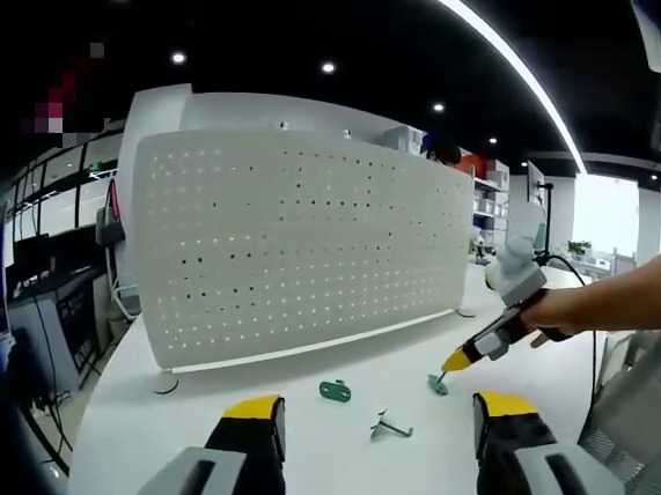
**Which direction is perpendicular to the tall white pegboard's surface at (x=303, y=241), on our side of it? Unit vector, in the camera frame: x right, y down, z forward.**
[0.40, 0.11, -0.91]

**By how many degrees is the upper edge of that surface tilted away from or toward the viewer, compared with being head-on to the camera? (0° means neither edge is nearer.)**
5° toward

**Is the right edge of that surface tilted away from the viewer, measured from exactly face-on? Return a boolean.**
true

